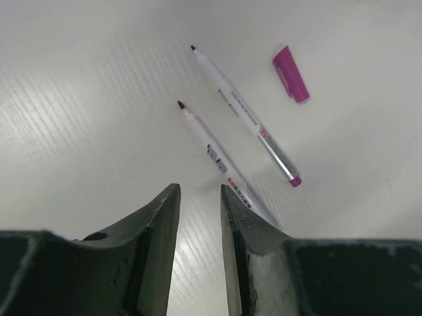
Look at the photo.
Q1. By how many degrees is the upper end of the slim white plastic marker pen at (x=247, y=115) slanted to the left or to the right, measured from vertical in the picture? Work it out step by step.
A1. Ends: upper (x=192, y=45); lower (x=300, y=184)
Result: 38 degrees left

